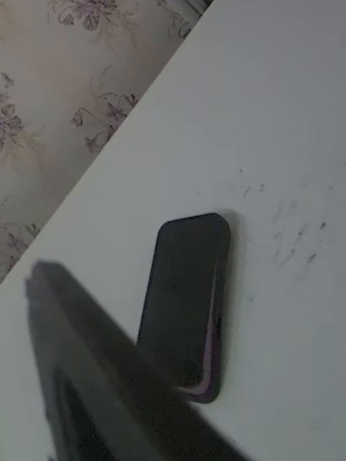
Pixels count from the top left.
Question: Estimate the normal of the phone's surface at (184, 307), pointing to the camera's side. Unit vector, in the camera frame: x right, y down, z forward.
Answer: [-0.59, -0.52, -0.61]

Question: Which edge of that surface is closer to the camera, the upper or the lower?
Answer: lower

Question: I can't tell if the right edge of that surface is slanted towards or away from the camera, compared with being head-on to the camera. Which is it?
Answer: towards

